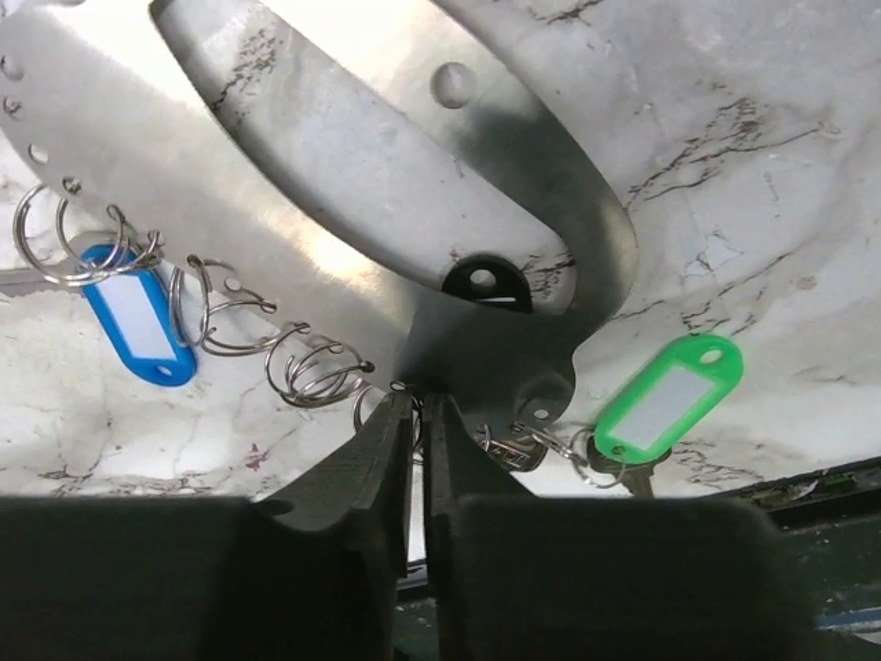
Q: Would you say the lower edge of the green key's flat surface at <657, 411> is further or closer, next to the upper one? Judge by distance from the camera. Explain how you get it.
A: Normal (right, down, forward): (-0.16, 0.61, -0.78)
Result: further
